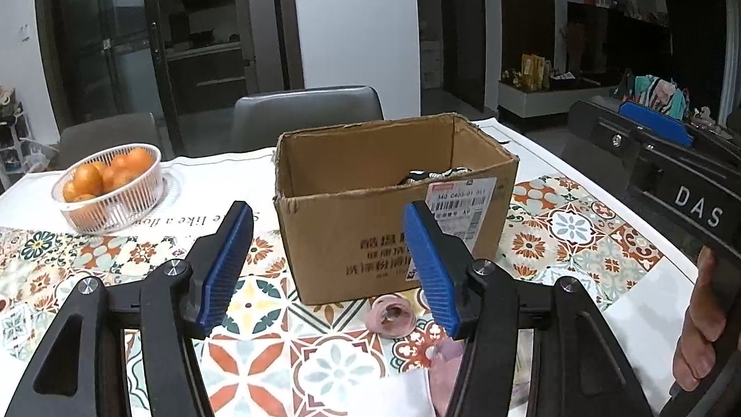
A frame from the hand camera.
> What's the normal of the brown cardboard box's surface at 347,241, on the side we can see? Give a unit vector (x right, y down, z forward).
x=0.21, y=0.59, z=-0.78
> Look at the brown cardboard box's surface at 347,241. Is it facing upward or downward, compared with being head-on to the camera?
Down
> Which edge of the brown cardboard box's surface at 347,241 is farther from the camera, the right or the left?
Right
